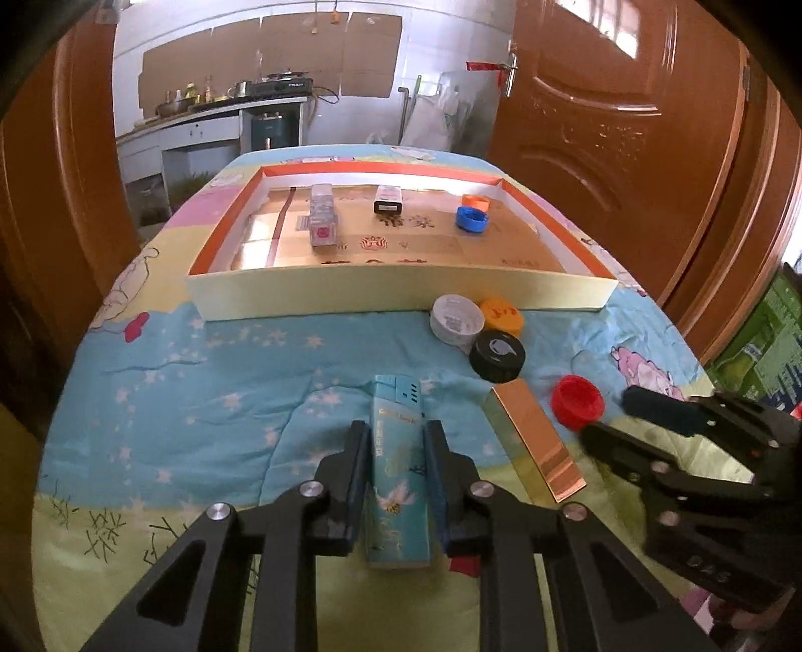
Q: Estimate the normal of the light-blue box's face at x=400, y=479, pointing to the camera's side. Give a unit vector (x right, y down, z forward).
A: x=0.20, y=-0.67, z=-0.72
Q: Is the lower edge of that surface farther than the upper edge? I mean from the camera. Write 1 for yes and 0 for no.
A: 0
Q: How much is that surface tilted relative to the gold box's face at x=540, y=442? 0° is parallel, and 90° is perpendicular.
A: 9 deg
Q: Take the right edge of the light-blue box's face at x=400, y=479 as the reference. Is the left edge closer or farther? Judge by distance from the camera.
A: closer
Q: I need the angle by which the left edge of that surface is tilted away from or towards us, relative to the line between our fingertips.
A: towards by 10 deg
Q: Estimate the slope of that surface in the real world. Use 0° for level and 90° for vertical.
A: 4 deg
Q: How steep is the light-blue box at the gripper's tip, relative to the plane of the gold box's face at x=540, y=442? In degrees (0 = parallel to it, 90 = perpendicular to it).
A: 2 deg
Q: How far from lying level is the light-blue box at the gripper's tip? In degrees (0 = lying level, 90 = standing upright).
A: 3 deg
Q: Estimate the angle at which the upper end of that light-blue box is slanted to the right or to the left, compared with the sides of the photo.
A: left by 1 deg
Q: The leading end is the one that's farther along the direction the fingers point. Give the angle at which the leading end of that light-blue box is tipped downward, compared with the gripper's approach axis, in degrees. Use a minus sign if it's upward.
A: -37
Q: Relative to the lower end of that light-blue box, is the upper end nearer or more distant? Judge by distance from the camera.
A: more distant
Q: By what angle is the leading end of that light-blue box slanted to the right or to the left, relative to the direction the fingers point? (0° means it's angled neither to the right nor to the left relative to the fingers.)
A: left by 1 deg
